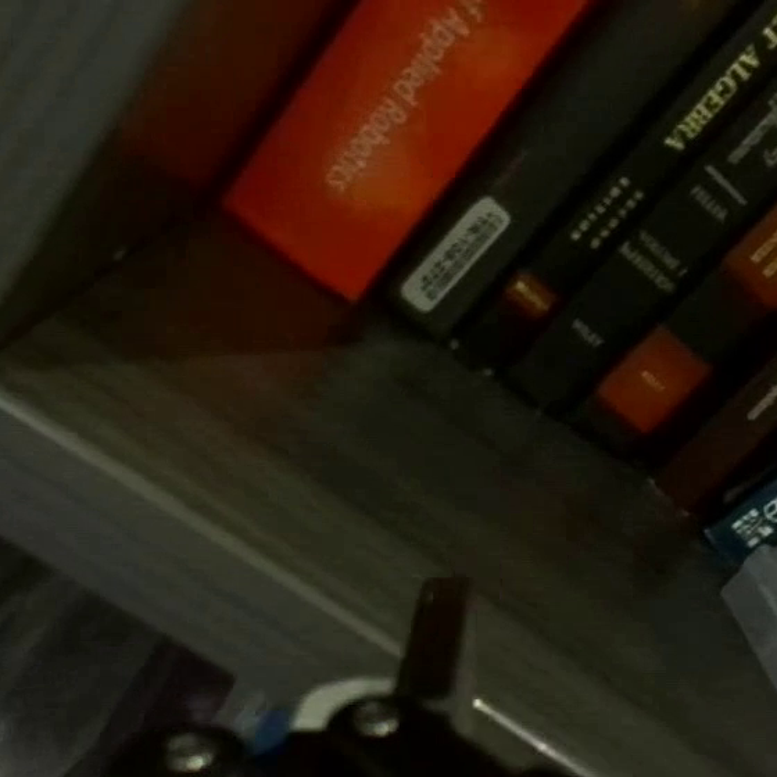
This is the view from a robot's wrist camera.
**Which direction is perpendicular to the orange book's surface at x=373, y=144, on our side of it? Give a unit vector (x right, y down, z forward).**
(-0.06, 0.35, -0.93)

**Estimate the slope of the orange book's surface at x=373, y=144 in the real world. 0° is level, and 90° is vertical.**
88 degrees

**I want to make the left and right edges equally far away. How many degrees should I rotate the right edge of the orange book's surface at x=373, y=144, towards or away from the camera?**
Turn it away from the camera by 4 degrees

